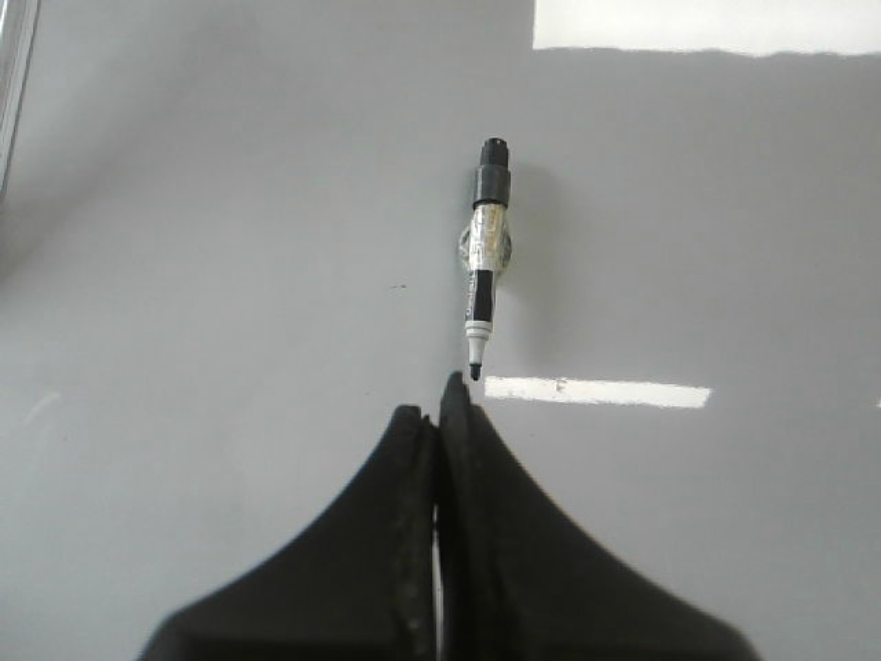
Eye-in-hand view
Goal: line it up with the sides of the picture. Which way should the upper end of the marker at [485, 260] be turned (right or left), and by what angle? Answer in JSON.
{"turn": "left", "degrees": 6}
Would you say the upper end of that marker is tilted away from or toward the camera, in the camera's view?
away
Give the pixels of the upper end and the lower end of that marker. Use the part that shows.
[497, 138] and [473, 379]
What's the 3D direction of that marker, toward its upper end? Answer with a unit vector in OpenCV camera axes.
(0.11, -0.96, 0.24)
